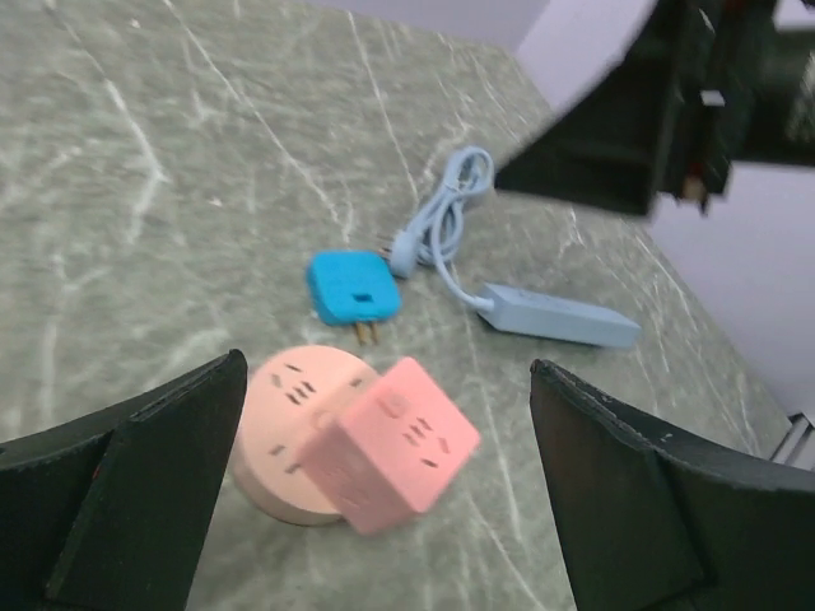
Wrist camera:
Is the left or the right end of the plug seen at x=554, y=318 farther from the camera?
Right
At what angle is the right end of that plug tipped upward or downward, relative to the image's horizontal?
11° down
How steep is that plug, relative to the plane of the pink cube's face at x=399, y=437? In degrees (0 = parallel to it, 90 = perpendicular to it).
1°
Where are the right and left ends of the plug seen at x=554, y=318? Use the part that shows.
x=639, y=335 and x=477, y=303
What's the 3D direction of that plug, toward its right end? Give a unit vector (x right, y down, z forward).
[0.88, 0.16, 0.45]
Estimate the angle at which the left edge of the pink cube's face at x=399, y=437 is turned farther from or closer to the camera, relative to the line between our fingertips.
29° closer
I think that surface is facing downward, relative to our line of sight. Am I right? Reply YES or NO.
NO
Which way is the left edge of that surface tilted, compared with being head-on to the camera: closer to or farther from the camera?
Closer
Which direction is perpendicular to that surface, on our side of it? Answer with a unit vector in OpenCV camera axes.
[0.48, -0.52, -0.71]
